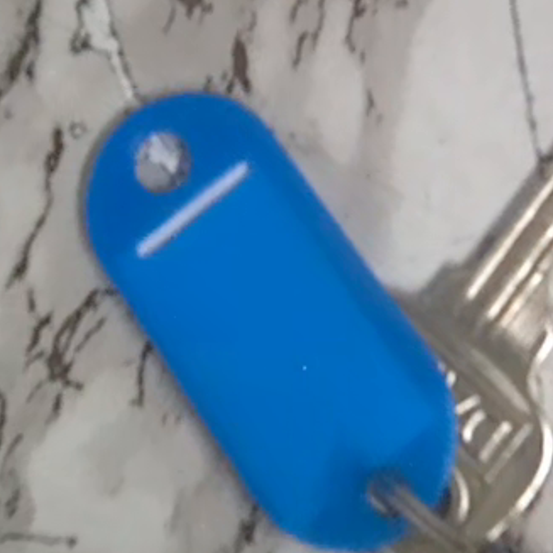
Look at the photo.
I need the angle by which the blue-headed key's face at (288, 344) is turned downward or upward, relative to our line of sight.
Upward by 1°
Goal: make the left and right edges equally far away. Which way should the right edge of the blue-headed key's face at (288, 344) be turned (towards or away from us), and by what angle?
Turn it away from us by 3°
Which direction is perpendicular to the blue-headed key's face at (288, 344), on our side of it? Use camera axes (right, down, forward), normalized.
x=-0.06, y=-0.07, z=-1.00
